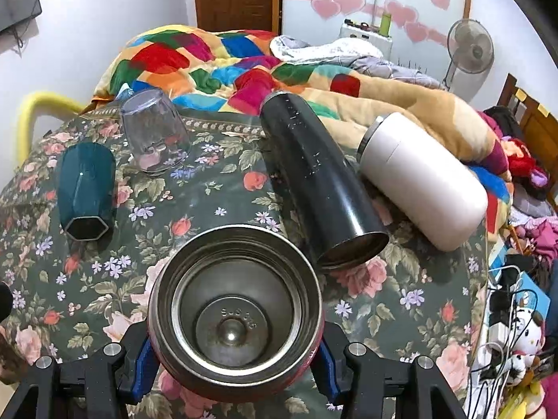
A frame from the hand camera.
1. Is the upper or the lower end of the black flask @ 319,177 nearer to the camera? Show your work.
Ends: lower 358,265; upper 270,94
Axis, upper to lower (right, down, forward): (0.26, 0.79, -0.56)
Result: Lower.
